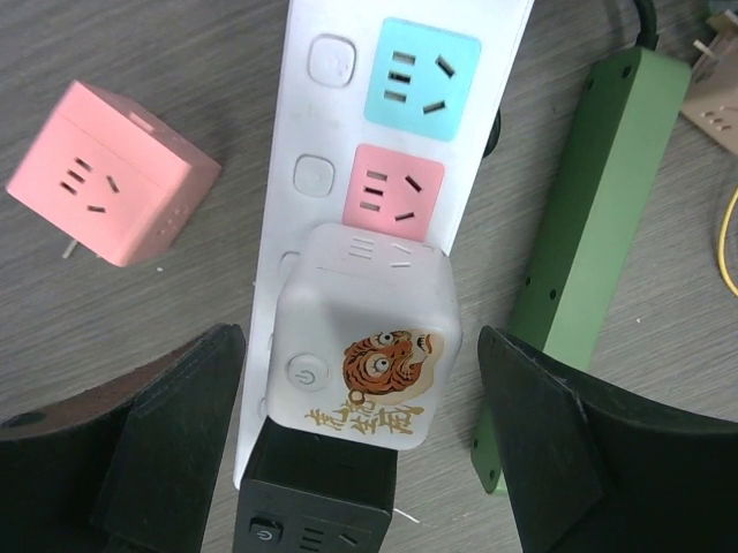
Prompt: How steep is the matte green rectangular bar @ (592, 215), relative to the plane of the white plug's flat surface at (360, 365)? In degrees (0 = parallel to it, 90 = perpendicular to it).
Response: 14°

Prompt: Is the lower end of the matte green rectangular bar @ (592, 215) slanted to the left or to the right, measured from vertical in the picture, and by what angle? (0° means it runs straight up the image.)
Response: To the left by 17°

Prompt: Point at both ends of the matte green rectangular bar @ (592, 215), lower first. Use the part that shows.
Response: (547, 358) and (643, 47)

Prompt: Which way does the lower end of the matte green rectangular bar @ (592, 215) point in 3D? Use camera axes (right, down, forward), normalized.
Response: x=-0.22, y=0.96, z=0.18

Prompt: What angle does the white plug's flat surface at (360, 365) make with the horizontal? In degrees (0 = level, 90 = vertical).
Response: 15°

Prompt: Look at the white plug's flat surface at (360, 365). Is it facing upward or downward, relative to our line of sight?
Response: Downward

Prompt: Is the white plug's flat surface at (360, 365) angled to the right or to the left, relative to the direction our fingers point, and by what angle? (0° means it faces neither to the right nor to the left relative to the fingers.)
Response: To the left by 6°

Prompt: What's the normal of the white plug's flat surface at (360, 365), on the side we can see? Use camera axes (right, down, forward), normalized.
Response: x=-0.09, y=0.41, z=-0.91

